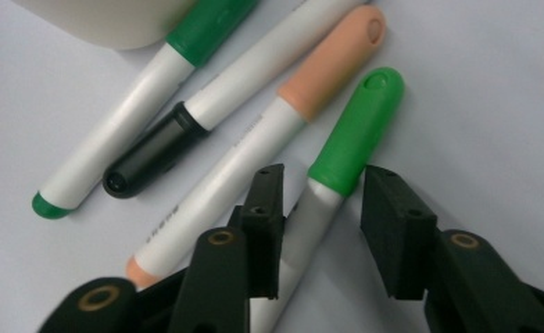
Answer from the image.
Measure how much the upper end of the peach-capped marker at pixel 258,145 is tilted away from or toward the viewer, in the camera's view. 6 deg toward the viewer
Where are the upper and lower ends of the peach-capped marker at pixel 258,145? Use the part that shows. 378,11 and 136,282
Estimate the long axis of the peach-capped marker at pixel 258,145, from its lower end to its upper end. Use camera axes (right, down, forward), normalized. (0.67, -0.74, -0.10)
